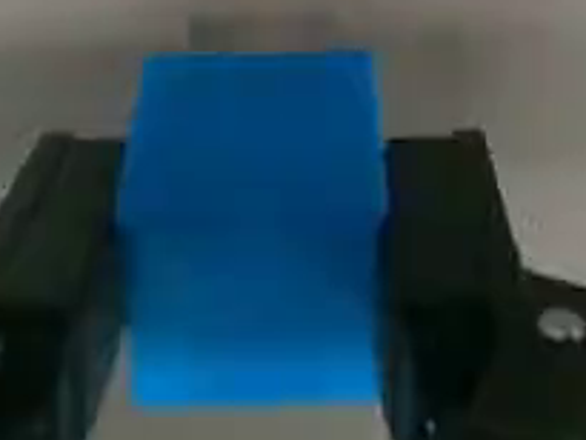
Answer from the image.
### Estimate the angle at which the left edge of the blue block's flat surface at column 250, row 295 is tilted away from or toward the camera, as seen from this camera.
5 degrees away from the camera

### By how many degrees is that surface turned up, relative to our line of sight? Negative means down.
-42

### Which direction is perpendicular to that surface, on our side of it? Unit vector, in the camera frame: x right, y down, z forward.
(-0.04, 0.62, -0.79)

